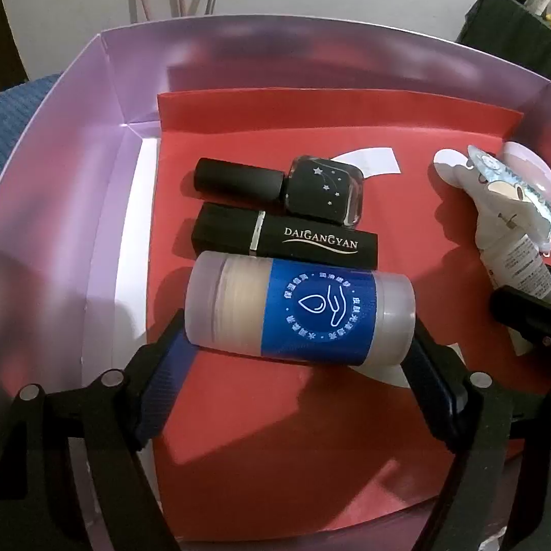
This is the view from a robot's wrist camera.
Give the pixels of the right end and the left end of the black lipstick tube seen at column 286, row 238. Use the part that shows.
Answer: column 379, row 253 and column 193, row 222
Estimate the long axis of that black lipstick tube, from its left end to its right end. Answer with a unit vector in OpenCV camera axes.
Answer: [0.99, 0.17, -0.04]
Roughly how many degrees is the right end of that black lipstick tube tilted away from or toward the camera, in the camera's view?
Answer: toward by 2°
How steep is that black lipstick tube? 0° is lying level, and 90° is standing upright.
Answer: 2°
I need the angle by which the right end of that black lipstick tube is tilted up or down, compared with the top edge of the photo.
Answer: down by 9°
